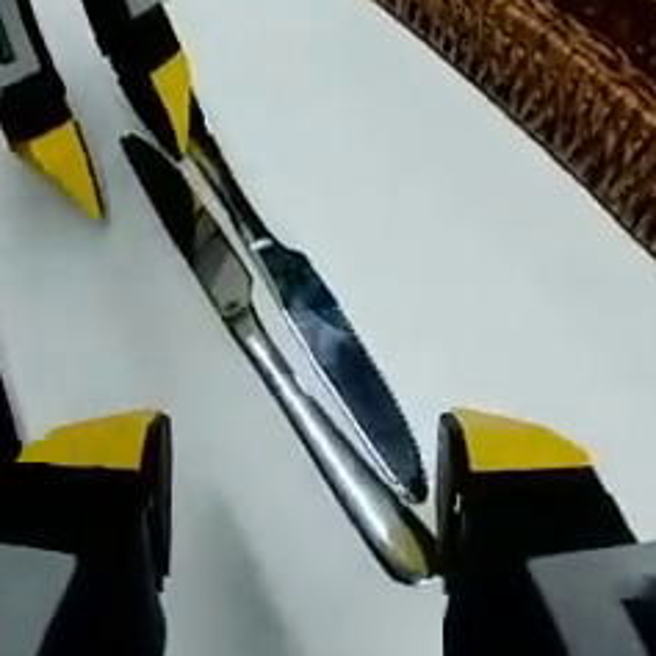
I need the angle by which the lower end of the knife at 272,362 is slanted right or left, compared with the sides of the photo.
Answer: Right by 33°
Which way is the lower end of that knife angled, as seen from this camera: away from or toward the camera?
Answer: Toward the camera
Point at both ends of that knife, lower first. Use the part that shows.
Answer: 424,580 and 136,131
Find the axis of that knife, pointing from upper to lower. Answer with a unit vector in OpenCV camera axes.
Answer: x=0.54, y=0.77, z=-0.33
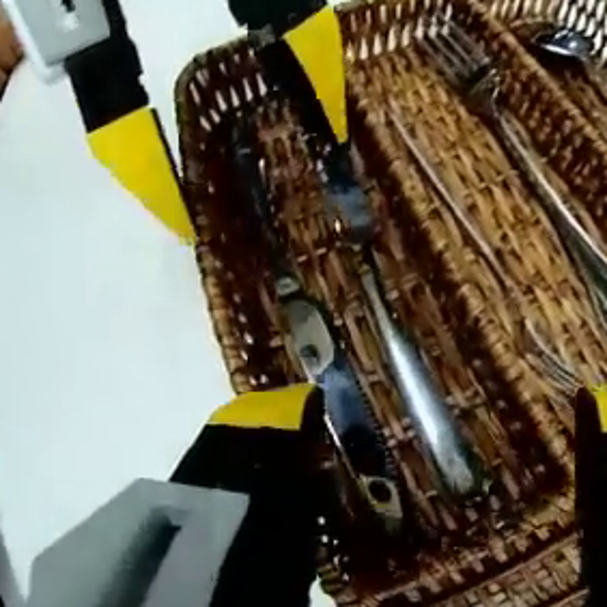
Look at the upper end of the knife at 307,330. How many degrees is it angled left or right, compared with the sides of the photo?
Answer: Left by 23°
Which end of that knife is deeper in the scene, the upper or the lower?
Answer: The upper end
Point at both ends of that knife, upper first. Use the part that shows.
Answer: 235,123 and 406,524
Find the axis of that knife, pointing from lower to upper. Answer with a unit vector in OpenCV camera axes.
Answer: x=-0.34, y=-0.86, z=0.39
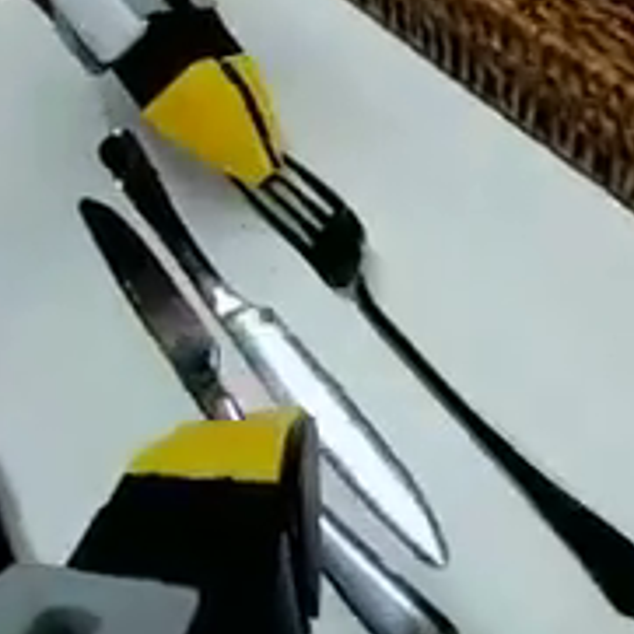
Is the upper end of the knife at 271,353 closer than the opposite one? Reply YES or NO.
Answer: NO
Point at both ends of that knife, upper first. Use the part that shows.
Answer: 108,135 and 459,551
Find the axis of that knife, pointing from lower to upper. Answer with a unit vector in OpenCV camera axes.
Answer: x=-0.58, y=-0.63, z=0.52
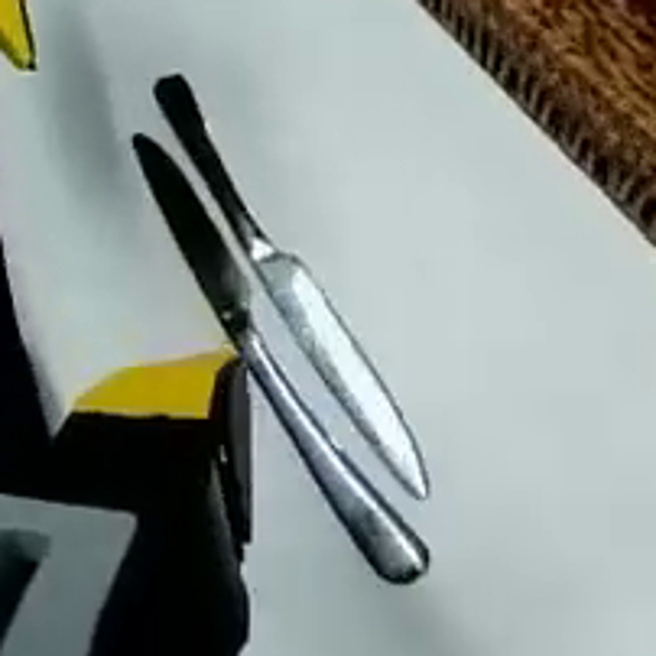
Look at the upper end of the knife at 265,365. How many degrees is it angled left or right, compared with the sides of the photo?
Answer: Left by 31°
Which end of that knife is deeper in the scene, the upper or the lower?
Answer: The upper end
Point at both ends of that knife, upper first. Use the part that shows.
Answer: 147,131 and 413,580
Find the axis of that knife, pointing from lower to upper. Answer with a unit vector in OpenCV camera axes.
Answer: x=-0.49, y=-0.78, z=0.38
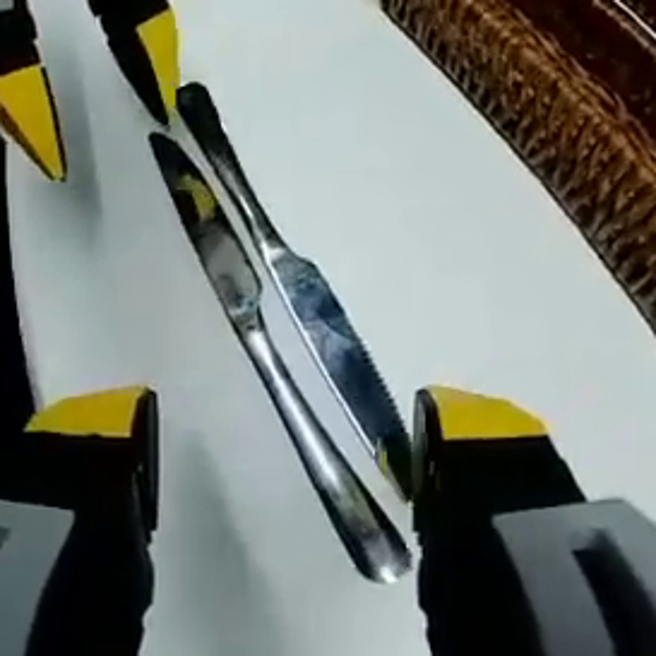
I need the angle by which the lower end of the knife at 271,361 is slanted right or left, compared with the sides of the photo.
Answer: Right by 27°
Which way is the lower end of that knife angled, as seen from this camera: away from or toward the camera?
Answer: Toward the camera
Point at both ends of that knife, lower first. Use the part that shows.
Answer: 391,582 and 164,129
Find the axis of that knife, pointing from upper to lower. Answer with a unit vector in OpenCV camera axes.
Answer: x=0.46, y=0.84, z=-0.27
